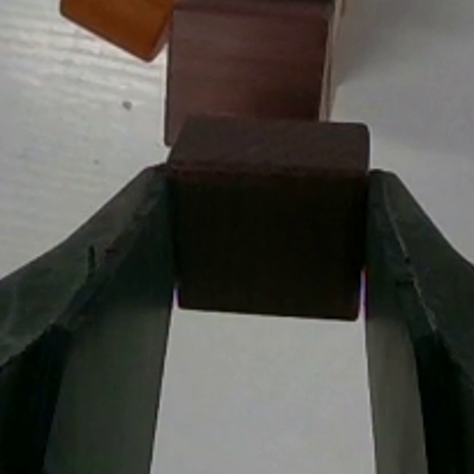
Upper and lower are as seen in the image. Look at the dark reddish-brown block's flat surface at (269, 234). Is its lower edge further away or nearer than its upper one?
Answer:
further away
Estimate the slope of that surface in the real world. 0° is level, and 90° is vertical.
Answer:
6°
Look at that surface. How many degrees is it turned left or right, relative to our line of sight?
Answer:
left by 7°
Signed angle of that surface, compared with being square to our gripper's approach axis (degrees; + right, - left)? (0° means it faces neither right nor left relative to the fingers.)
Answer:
-4
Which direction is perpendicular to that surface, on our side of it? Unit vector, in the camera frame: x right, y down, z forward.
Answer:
x=-0.13, y=0.53, z=-0.84
